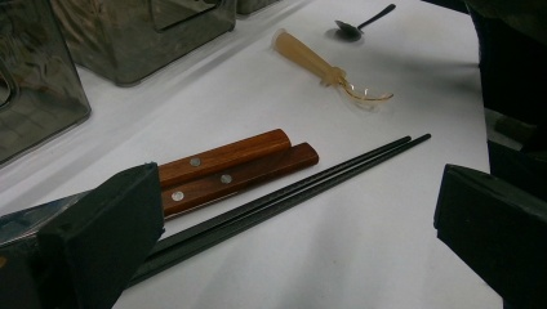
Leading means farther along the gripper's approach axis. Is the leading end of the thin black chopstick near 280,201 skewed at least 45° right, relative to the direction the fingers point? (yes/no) Yes
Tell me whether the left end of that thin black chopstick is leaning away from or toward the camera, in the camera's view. Toward
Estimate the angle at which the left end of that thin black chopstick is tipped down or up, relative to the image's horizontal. Down by 25°
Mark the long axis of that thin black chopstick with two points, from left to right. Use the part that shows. 125,272 and 428,132
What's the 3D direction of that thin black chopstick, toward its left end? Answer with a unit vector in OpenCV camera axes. (-0.83, 0.31, -0.46)
